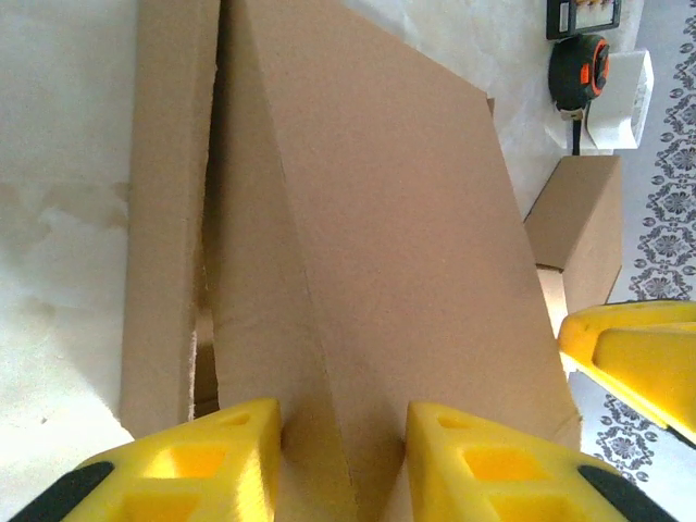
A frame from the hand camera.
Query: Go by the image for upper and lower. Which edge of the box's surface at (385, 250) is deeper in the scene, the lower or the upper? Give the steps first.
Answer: Normal (right, down, forward): [0.70, -0.26, -0.66]
Result: Upper.
